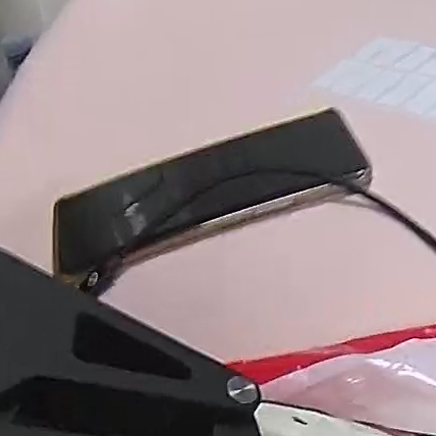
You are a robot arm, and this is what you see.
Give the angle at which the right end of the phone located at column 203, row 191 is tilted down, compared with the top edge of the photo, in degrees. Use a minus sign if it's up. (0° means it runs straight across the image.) -20
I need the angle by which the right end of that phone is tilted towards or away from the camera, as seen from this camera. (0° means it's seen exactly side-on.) 3 deg away
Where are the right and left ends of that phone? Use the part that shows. column 362, row 138 and column 49, row 255
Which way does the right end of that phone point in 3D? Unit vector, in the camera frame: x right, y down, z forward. x=0.94, y=-0.32, z=0.05
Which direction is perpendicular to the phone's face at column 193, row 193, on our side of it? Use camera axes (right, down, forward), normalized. x=-0.23, y=-0.77, z=-0.59
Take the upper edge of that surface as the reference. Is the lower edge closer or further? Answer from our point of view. closer
